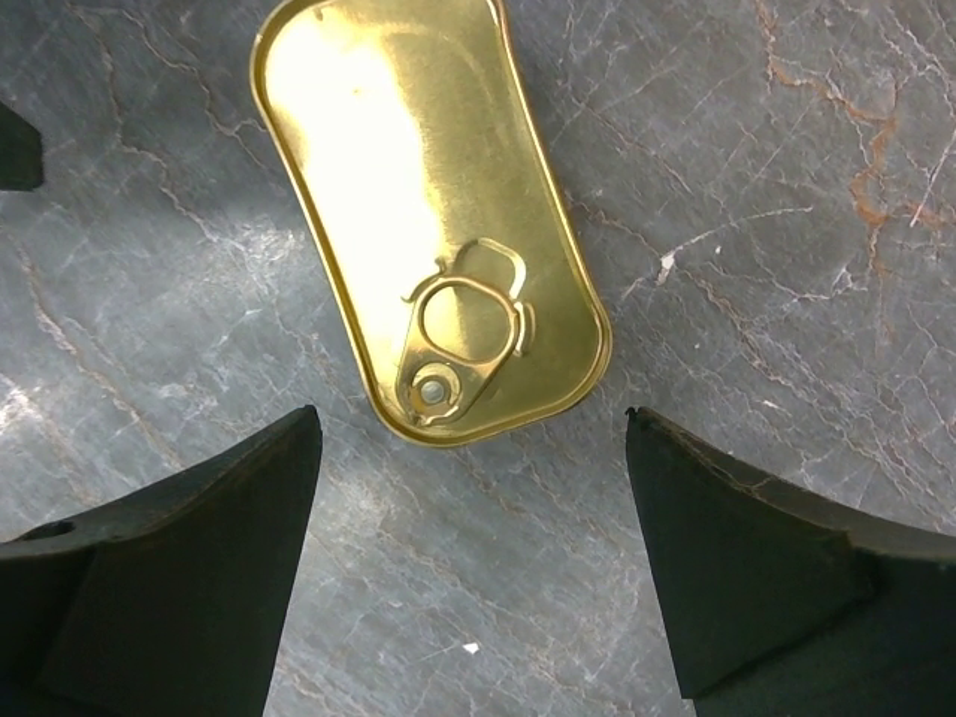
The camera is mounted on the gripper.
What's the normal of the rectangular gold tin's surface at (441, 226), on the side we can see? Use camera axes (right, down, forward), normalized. [-0.02, 0.16, -0.99]
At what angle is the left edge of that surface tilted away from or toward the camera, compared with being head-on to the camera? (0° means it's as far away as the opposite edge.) away from the camera by 5 deg
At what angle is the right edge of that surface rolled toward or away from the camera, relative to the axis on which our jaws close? toward the camera by 2 deg
